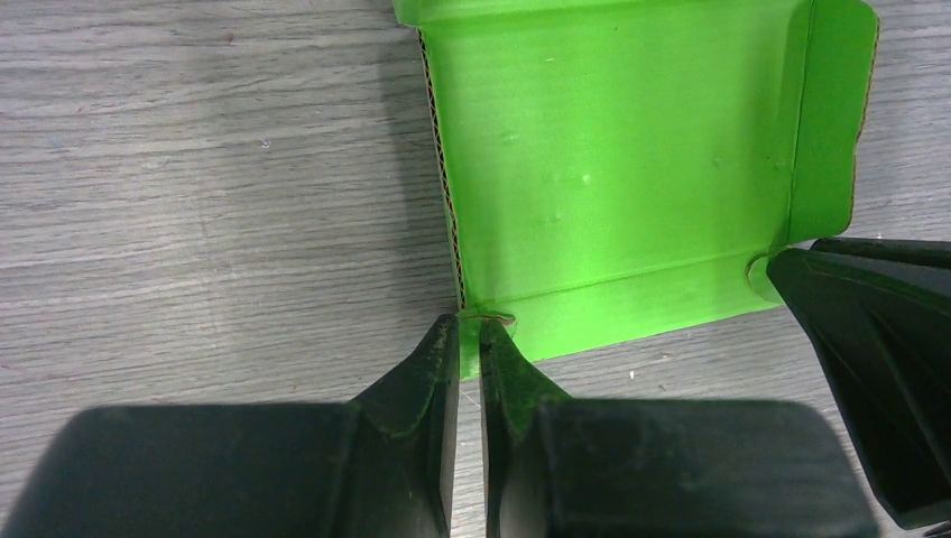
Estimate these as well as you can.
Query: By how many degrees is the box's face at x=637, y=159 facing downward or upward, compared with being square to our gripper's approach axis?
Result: Up by 31°
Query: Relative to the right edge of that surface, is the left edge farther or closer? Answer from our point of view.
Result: Closer
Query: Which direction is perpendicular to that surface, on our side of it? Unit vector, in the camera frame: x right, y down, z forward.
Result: x=0.19, y=0.32, z=-0.93
